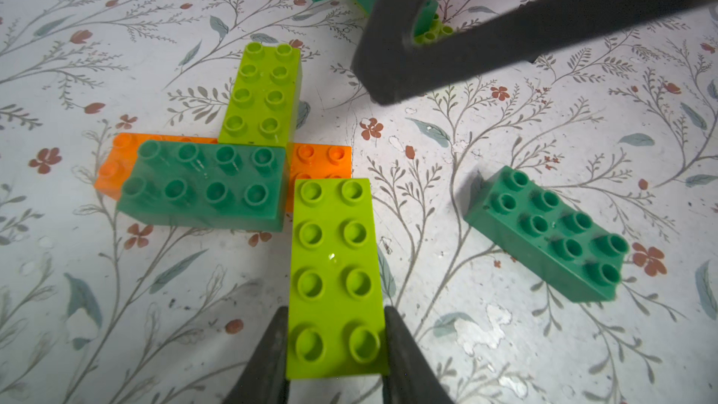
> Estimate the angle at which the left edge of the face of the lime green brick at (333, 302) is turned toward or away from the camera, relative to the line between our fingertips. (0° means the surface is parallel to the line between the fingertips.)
Toward by 2 degrees
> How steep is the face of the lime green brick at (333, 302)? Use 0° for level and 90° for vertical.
2 degrees
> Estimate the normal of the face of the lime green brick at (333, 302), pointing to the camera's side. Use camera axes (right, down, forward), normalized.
x=0.09, y=-0.39, z=-0.92
